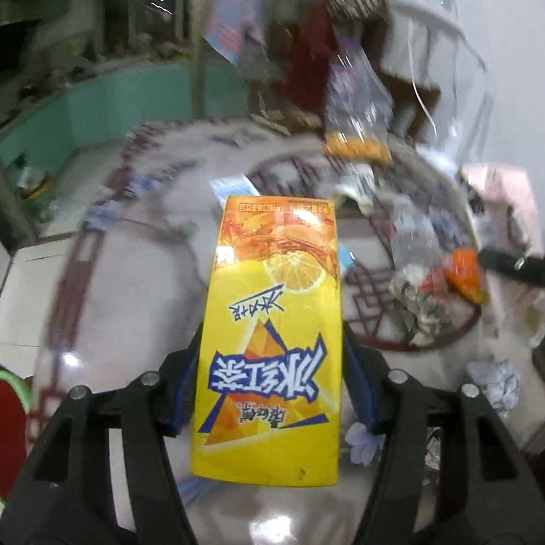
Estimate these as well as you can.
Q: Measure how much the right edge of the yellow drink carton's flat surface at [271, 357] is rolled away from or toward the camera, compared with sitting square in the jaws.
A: toward by 2°
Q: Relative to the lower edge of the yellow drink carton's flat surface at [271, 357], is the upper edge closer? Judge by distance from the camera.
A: no
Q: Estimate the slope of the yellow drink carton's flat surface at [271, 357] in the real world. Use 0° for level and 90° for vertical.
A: 13°
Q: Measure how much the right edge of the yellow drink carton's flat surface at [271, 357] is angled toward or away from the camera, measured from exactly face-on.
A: toward by 2°
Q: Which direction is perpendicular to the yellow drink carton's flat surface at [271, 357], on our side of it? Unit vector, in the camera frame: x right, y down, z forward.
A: (-0.04, -0.46, -0.89)
